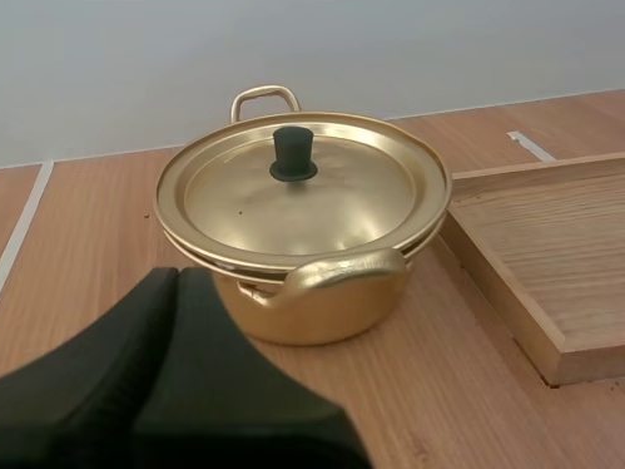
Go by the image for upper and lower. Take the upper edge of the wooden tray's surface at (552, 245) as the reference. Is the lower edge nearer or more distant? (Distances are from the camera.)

Nearer.

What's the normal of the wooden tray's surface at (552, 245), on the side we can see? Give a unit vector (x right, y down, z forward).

x=-0.01, y=-0.78, z=-0.63

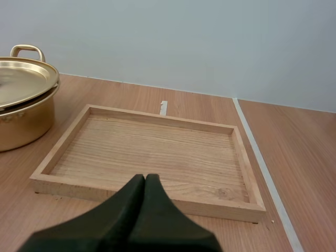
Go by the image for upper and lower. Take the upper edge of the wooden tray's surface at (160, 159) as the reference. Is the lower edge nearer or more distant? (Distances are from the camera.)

Nearer.

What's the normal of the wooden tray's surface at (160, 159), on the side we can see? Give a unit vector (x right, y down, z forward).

x=0.13, y=-0.79, z=-0.60

